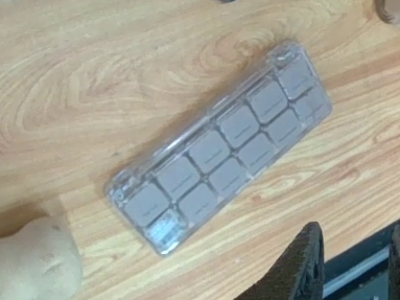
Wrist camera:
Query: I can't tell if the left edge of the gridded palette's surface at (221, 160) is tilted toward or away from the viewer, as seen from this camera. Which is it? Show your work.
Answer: Normal (right, down, forward): [0.44, 0.33, -0.83]
Result: toward
